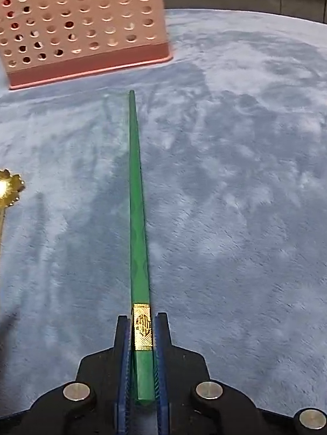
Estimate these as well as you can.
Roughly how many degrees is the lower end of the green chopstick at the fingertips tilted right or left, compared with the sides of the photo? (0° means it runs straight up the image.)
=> 2° right
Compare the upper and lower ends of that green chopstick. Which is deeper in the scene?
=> upper
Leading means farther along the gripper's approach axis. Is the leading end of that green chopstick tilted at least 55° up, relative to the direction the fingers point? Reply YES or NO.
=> NO
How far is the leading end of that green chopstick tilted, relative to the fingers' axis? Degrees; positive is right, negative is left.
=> -3
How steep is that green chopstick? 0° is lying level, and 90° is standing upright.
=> 6°
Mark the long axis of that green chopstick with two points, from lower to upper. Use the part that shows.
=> x=145, y=405 and x=132, y=91
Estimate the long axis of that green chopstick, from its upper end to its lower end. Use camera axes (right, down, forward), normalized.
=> x=0.08, y=0.69, z=-0.72
